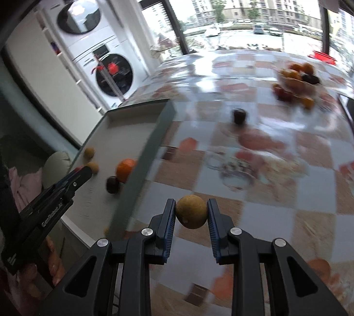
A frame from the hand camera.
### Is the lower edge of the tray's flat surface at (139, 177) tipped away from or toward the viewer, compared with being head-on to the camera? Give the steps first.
Normal (right, down, forward): (0.91, 0.11, -0.40)
Result: Away

